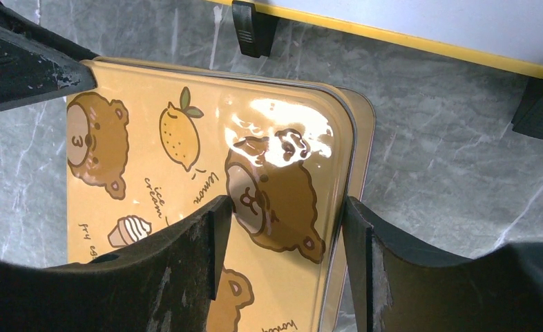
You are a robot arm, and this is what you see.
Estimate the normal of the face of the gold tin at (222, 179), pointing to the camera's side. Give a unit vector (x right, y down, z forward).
(-0.49, 0.21, -0.84)
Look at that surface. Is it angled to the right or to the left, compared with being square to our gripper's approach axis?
left
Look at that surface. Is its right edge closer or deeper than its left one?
closer
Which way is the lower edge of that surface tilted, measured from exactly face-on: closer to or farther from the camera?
farther
